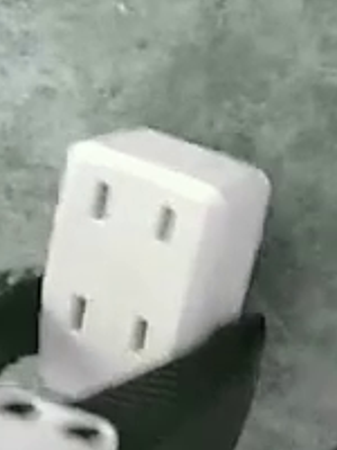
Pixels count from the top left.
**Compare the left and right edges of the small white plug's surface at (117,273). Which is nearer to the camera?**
right

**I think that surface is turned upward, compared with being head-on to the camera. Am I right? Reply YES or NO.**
NO

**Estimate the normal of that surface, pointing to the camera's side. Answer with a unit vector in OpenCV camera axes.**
(-0.63, 0.18, -0.76)

